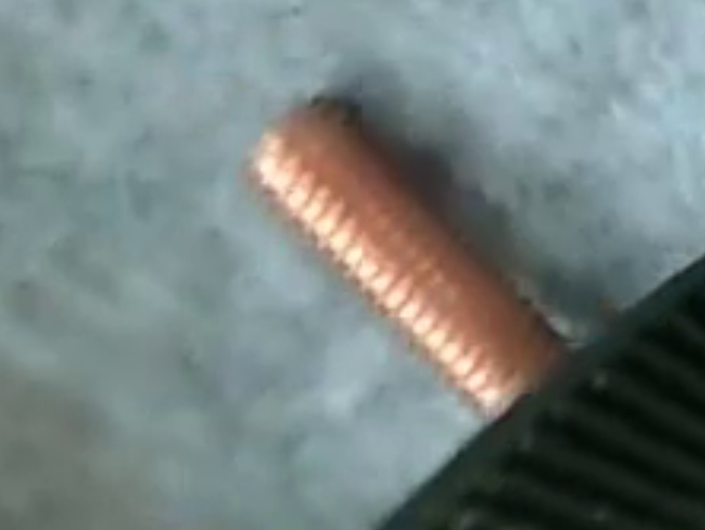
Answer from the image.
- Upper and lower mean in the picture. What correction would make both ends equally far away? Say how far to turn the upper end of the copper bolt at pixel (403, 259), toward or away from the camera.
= turn it toward the camera by 2 deg
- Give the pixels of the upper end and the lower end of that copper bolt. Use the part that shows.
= (274, 127) and (528, 387)
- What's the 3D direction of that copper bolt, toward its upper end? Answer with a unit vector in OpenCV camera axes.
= [-0.67, -0.74, 0.05]
